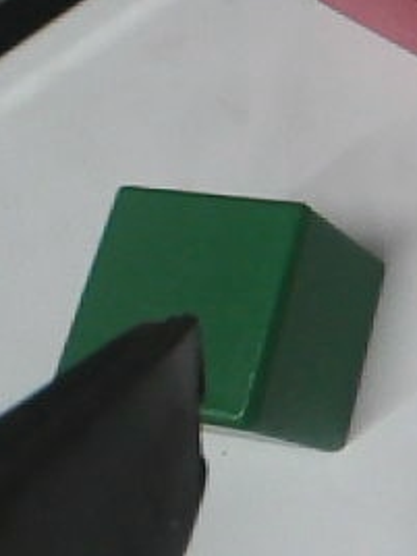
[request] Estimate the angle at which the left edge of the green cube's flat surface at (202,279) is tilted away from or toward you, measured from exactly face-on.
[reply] away by 31°
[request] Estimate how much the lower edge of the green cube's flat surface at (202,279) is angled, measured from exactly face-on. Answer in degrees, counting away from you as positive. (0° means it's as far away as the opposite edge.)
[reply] -17
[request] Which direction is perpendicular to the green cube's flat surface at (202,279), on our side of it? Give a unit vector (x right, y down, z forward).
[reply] x=-0.50, y=-0.25, z=-0.83
